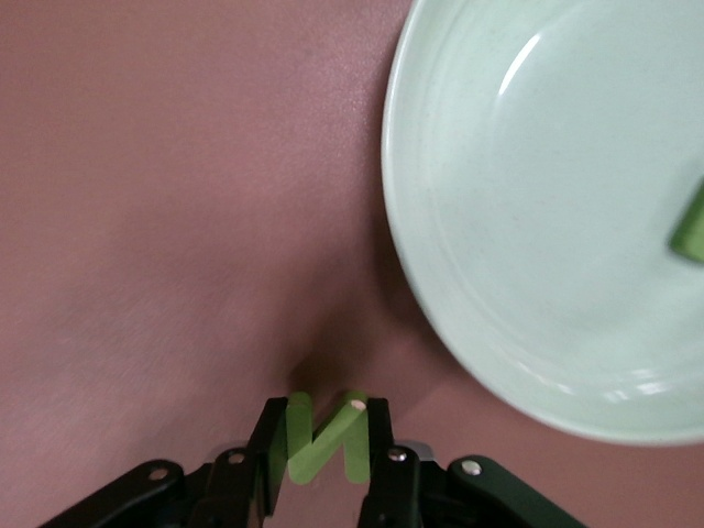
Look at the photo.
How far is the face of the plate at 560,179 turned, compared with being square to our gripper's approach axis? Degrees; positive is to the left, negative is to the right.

-3

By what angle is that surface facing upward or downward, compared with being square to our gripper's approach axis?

3 deg down

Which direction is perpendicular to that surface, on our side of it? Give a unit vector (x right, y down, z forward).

x=0.06, y=0.15, z=-0.99

